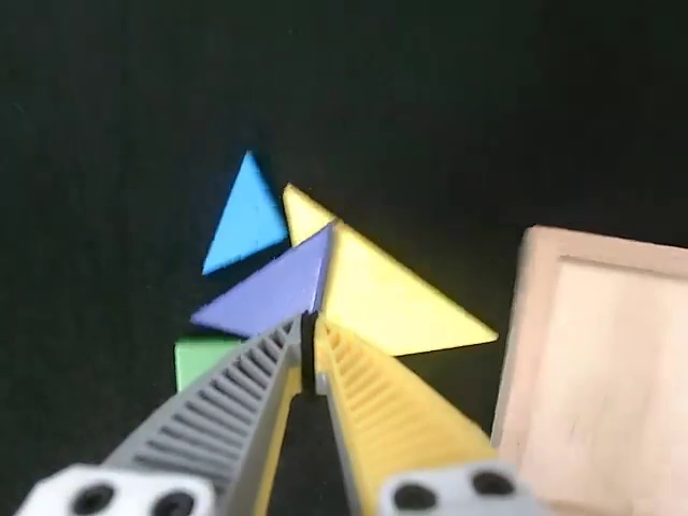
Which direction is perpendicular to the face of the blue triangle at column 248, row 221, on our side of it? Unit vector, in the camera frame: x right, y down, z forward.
x=0.00, y=0.12, z=-0.99
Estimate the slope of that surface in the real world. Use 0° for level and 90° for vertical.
2°.
